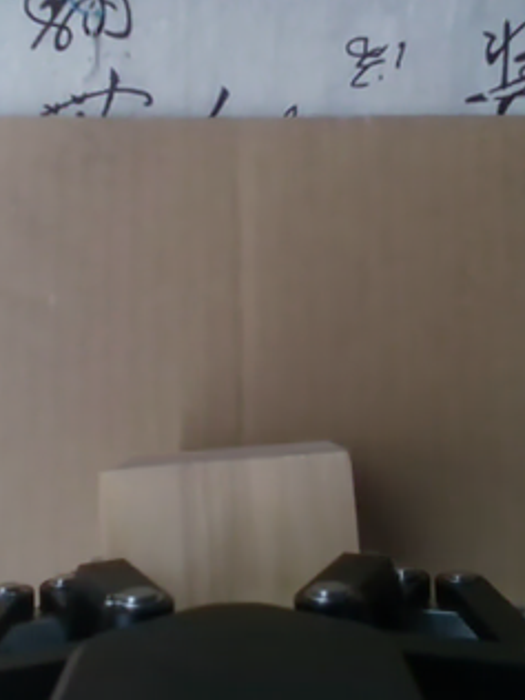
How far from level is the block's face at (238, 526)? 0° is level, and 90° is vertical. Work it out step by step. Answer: Normal (right, down, forward): (0.02, -0.16, -0.99)
Up: (0.02, -0.09, -1.00)
Result: 4°
